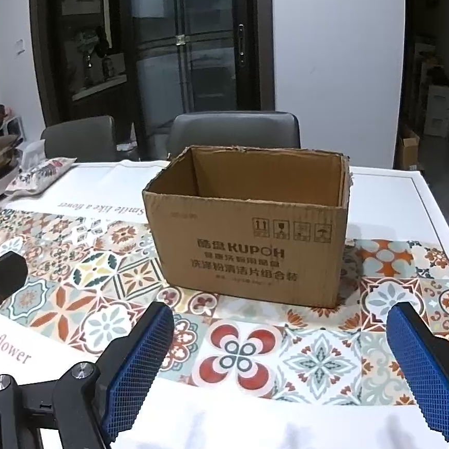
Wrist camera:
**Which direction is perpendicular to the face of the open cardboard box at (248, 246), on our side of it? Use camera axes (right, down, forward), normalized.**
[-0.33, 0.57, -0.75]

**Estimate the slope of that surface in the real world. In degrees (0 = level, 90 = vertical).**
89 degrees.

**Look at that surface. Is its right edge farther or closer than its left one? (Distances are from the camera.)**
Closer.

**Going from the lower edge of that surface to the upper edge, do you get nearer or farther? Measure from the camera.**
Nearer.

